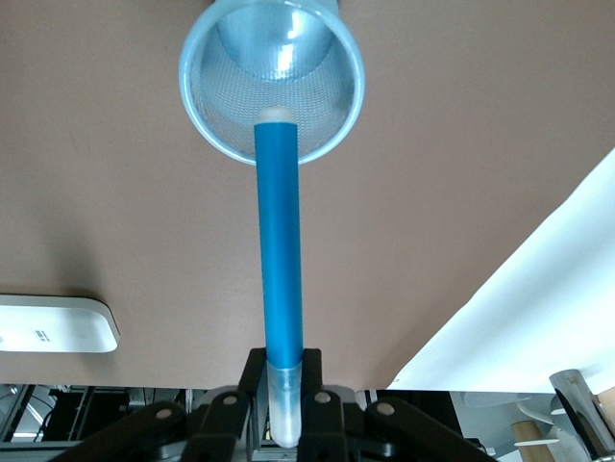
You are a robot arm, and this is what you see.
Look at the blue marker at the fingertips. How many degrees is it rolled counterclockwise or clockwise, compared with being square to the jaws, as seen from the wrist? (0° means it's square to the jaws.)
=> 0°
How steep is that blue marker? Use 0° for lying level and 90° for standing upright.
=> 34°
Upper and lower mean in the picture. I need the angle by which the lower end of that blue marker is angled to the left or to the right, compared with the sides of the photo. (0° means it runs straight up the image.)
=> to the right by 2°
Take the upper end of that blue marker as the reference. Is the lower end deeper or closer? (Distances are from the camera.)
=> deeper
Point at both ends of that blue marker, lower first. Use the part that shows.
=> 286,447 and 276,108
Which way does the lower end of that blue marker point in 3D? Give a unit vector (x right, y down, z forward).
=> [0.01, 0.98, 0.21]
